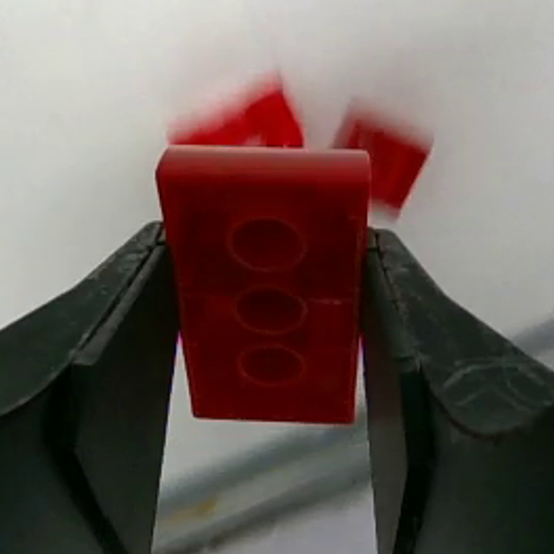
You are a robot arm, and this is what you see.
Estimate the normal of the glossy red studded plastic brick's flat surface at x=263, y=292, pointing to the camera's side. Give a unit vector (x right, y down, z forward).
(-0.06, 0.69, -0.72)
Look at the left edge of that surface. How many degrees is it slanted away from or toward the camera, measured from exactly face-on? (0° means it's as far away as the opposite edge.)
Away by 6 deg.
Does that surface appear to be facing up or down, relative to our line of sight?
Down.
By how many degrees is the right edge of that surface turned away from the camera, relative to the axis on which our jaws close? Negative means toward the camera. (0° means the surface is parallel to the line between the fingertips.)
-2
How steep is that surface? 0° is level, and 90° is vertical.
23 deg.
